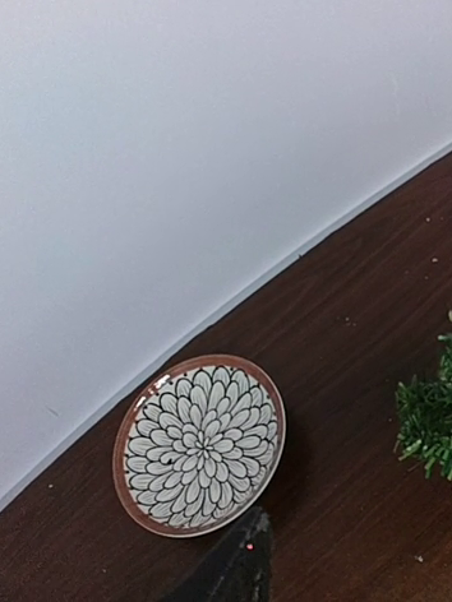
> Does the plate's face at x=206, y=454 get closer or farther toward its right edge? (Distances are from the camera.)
closer
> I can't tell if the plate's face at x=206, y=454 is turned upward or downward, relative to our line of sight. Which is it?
upward
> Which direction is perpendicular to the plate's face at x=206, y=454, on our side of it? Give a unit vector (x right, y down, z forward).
[-0.42, -0.66, -0.62]
